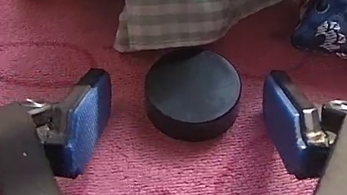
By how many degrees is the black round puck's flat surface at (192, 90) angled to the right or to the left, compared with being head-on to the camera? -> 0 deg
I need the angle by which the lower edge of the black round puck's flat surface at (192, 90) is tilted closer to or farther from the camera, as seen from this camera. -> Closer by 38 deg
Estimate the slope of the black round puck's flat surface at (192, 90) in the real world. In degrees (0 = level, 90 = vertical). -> 1 deg
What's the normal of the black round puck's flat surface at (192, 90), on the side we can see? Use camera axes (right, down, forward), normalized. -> (-0.02, -0.60, -0.80)
